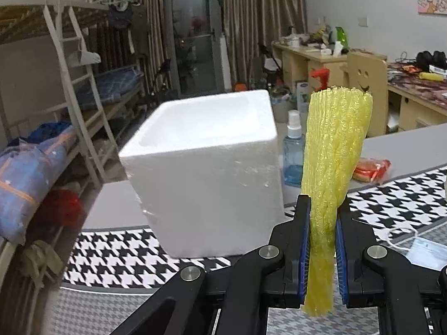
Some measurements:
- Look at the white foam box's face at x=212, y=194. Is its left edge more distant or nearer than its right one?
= more distant
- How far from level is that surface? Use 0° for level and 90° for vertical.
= 89°
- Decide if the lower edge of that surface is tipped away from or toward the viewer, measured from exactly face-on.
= away
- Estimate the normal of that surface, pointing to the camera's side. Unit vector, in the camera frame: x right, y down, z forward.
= x=-0.08, y=0.53, z=-0.84
